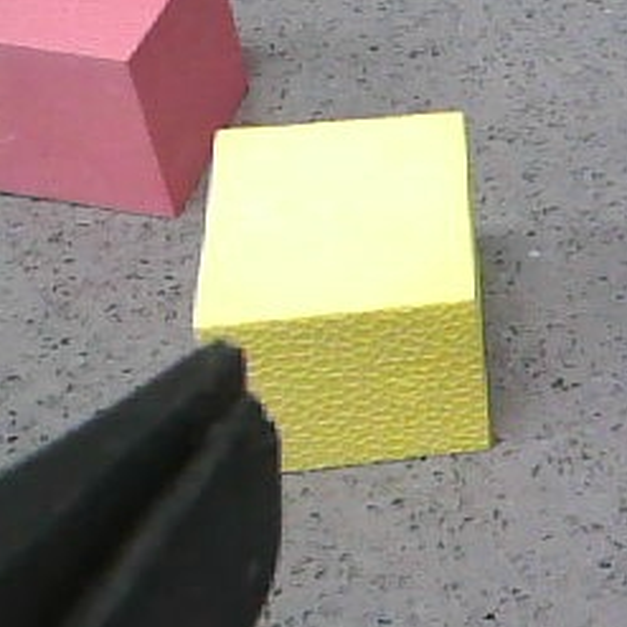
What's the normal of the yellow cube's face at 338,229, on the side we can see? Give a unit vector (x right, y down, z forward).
x=-0.16, y=-0.61, z=-0.77
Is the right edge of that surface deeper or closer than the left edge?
closer
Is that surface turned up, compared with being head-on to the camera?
yes
